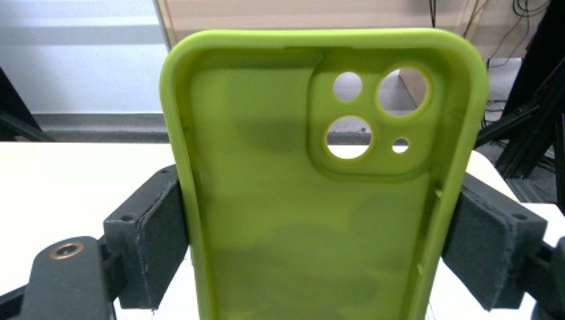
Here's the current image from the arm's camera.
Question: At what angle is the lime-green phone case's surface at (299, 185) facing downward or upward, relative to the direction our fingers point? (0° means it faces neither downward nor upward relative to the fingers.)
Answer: down by 4°

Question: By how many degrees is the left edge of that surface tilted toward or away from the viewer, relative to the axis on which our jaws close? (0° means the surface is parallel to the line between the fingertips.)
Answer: away by 2°

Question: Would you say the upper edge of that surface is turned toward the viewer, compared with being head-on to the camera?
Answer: yes

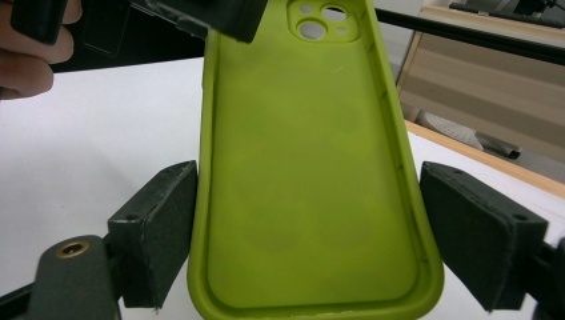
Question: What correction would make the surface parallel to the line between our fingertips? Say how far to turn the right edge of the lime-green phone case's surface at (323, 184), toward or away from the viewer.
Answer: turn it toward the viewer by 3°

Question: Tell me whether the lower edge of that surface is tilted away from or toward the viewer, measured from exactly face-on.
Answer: toward

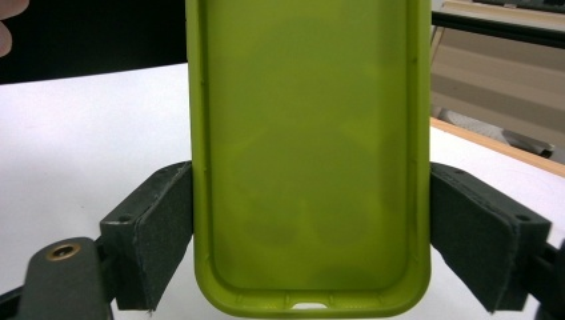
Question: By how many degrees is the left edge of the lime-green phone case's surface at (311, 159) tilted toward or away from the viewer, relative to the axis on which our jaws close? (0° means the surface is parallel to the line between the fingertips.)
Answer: away by 2°

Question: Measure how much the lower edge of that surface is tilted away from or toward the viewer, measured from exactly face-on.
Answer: away by 1°

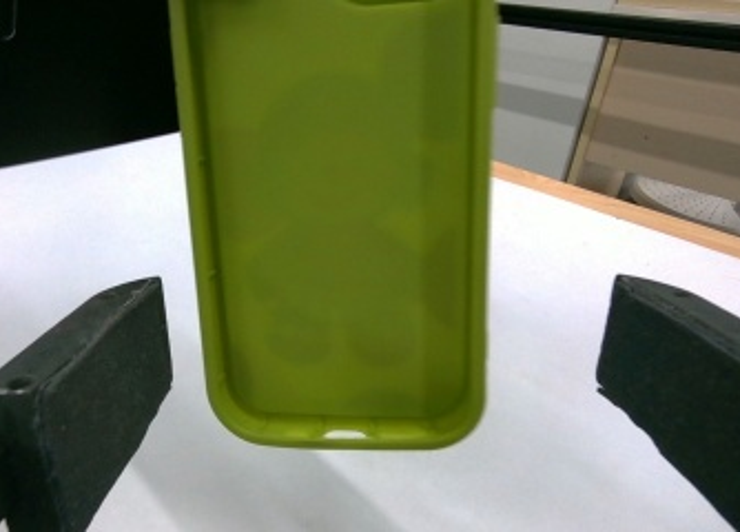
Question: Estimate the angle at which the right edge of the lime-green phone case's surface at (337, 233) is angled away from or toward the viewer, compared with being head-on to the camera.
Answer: toward by 7°

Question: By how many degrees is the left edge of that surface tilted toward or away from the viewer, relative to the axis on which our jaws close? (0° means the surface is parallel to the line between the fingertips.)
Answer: away by 7°

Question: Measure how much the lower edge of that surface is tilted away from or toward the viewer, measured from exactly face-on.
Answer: away by 9°

